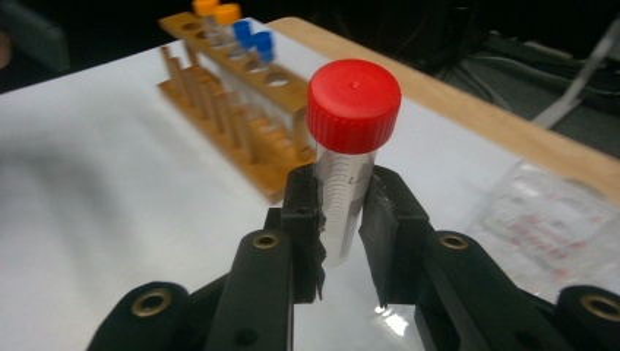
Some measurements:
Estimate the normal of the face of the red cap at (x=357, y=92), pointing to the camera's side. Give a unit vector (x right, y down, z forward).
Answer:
[0.02, -0.51, -0.86]
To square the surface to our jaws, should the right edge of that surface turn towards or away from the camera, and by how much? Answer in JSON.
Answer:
{"turn": "towards", "degrees": 1}
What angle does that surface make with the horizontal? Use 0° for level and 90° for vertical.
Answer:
13°
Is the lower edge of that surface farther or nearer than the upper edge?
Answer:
nearer
